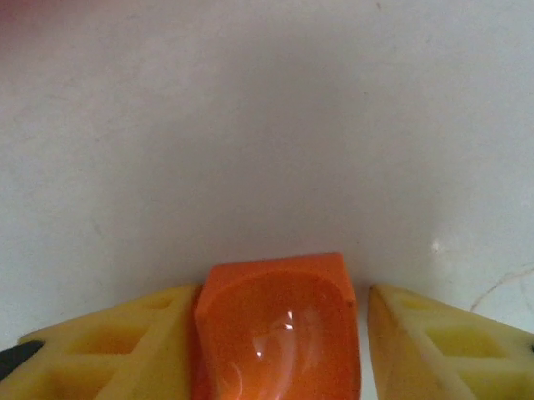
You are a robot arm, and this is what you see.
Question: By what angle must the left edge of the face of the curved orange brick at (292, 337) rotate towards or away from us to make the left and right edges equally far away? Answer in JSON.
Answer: {"turn": "towards", "degrees": 2}

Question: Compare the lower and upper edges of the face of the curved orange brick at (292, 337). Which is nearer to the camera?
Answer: upper

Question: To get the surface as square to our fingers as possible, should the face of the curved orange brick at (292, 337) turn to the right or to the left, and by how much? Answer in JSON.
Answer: {"turn": "right", "degrees": 3}

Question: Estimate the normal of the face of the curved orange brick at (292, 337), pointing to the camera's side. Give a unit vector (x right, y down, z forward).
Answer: [-0.10, 0.11, -0.99]

